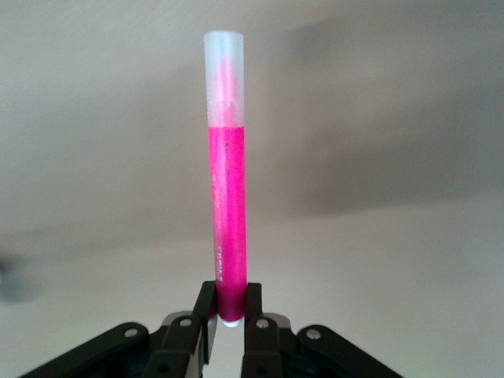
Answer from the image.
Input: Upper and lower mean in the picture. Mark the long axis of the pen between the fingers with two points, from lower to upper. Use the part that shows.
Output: (233, 326) and (222, 31)
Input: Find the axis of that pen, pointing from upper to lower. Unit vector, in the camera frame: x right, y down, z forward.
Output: [0.01, 0.96, 0.28]
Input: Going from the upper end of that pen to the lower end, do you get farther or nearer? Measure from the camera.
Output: Farther.
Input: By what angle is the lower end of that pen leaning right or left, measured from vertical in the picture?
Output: 2° right.
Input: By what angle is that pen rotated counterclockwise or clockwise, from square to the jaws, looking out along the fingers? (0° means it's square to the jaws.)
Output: 0°.
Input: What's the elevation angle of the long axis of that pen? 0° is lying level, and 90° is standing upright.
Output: 15°.
